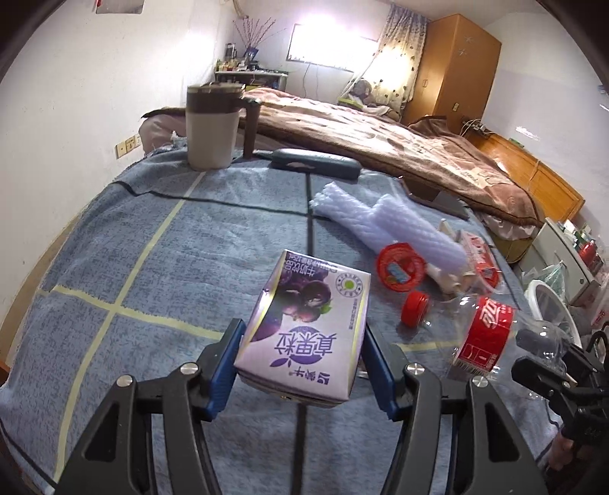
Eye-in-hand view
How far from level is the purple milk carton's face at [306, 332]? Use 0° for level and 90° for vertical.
7°.
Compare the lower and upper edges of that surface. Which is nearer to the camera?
The lower edge.
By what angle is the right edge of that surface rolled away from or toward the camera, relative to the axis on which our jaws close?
Away from the camera by 4°.
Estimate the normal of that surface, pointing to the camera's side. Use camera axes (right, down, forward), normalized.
[0.09, -0.70, -0.71]
